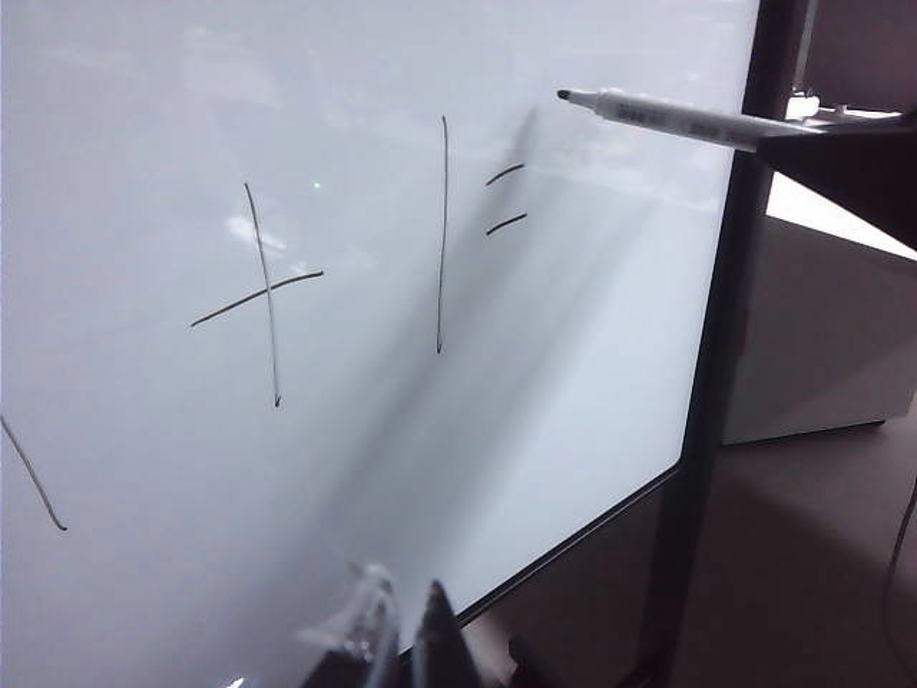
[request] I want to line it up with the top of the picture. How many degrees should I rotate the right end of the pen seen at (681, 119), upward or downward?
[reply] Turn it upward by 11 deg
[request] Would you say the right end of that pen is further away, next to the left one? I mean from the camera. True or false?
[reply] False
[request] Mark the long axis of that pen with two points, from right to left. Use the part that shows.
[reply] (817, 144) and (557, 96)
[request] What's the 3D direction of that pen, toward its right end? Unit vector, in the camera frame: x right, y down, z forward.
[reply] [0.71, 0.37, -0.59]
